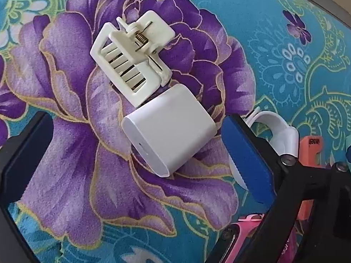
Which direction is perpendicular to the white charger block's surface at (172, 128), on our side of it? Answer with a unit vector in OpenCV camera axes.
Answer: (0.37, -0.21, -0.90)
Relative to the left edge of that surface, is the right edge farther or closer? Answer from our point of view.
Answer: farther
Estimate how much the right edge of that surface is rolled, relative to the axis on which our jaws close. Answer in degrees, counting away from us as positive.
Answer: 11
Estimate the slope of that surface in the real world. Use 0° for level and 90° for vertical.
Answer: 4°
